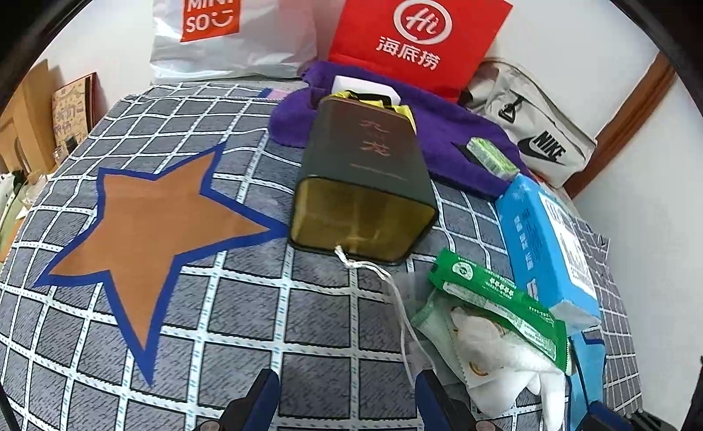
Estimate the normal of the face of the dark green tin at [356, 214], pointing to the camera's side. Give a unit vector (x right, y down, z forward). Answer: [-0.02, 0.71, -0.70]
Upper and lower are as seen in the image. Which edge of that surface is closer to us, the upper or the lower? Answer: Upper
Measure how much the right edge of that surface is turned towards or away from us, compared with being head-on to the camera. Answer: 1° towards
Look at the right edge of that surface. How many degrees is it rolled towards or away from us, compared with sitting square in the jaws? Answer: 2° towards
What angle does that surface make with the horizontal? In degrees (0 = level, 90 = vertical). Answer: 90°
